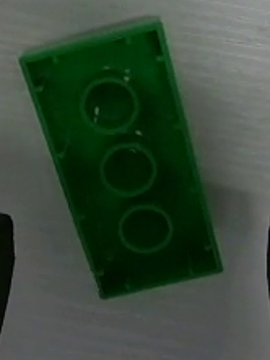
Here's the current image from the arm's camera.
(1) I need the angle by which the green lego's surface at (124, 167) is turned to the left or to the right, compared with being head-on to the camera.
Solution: 5 deg right.
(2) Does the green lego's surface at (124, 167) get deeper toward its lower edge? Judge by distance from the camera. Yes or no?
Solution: Yes.
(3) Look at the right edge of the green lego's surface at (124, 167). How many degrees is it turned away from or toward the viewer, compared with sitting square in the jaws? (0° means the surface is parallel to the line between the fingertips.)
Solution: 8 deg away.
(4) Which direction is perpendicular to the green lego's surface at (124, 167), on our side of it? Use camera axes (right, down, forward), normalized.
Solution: [0.09, 0.36, -0.93]
